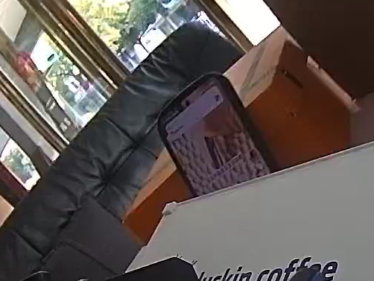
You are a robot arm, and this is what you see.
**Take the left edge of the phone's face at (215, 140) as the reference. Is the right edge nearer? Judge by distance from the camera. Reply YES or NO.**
YES

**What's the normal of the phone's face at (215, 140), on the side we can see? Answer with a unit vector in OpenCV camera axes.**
x=-0.55, y=0.05, z=-0.83

